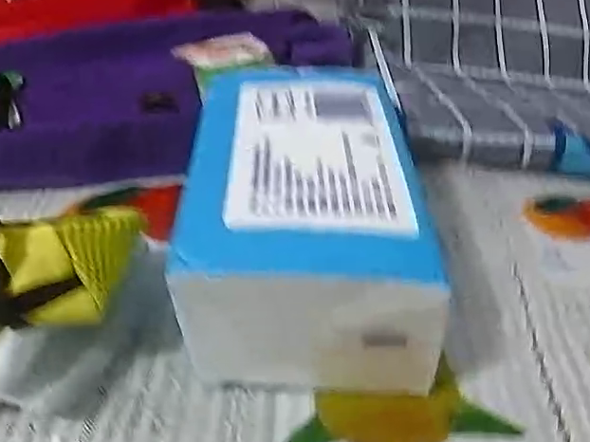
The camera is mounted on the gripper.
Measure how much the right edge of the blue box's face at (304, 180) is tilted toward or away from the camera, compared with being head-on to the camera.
Toward by 1°.
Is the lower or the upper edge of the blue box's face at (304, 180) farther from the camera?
Upper.
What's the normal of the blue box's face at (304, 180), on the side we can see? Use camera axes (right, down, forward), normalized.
(-0.01, -0.80, -0.60)
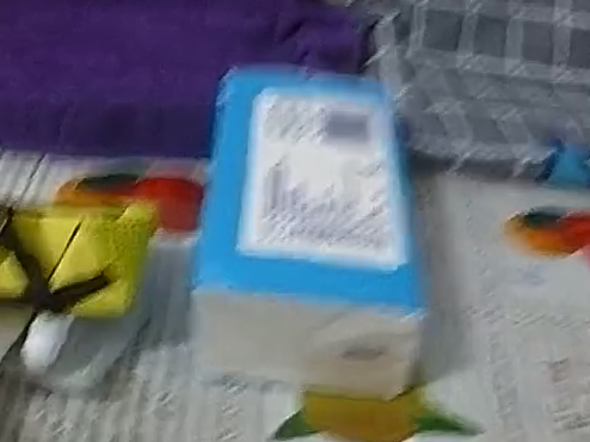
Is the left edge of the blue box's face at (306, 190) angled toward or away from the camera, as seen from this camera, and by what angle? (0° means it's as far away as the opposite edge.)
Toward by 7°.
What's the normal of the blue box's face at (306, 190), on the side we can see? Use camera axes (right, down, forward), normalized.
(0.07, -0.72, -0.69)
